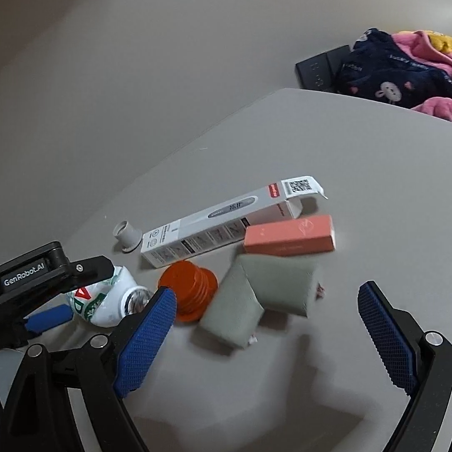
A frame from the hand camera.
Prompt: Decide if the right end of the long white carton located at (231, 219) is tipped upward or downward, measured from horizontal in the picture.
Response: Upward.

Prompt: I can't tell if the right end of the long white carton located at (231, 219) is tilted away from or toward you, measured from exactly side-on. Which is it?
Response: Toward me.

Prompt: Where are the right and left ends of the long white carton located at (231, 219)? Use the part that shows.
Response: (321, 181) and (142, 257)

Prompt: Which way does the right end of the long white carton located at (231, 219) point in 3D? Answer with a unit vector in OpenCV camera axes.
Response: [0.88, -0.37, -0.29]

